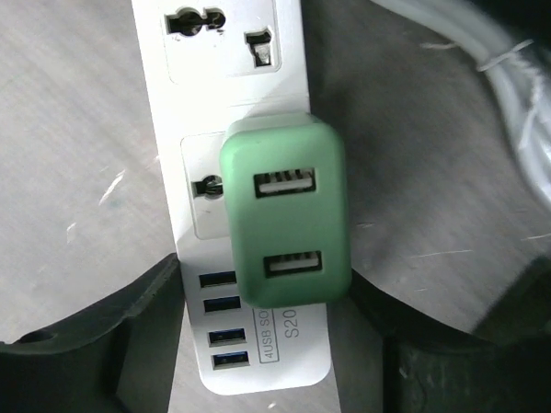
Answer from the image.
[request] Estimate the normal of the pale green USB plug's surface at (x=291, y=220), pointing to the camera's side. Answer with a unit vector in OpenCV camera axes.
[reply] (0.05, 0.26, -0.96)
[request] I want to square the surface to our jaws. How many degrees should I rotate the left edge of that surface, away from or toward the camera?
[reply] turn it 1° away from the camera
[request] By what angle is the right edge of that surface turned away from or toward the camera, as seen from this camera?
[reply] 5° away
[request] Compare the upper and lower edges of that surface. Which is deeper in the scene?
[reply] lower
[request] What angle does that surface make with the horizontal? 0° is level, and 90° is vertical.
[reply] 2°
